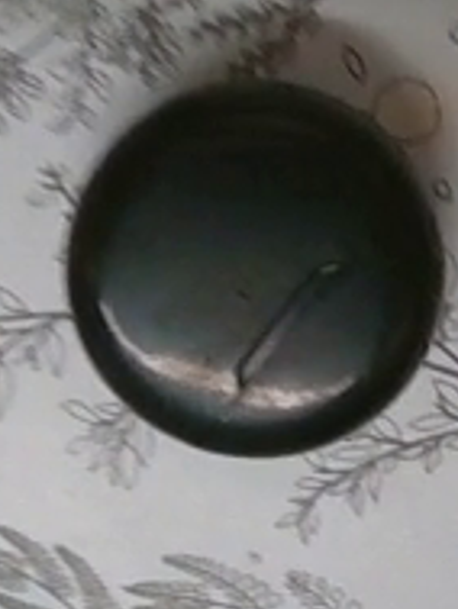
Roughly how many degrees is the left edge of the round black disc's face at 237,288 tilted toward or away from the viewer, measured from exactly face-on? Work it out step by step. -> Normal (right, down, forward): x=-0.10, y=0.21, z=-0.97
Result: away by 5°
